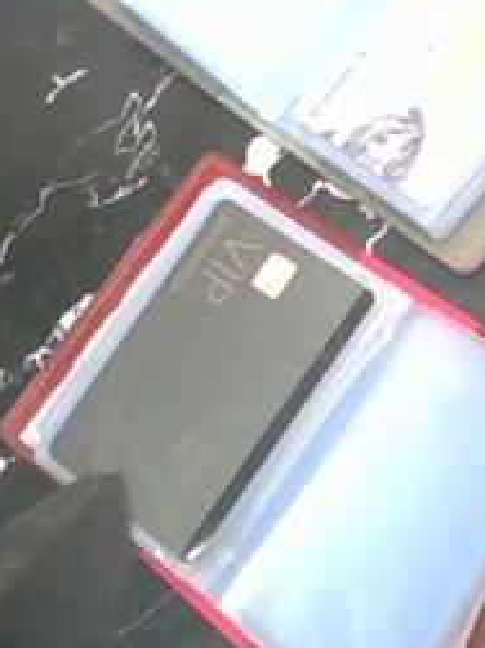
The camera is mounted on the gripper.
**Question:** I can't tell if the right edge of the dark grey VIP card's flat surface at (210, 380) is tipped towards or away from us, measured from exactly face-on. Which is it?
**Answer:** towards

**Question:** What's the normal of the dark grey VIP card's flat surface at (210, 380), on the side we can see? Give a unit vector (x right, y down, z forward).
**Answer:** (-0.33, -0.24, -0.91)

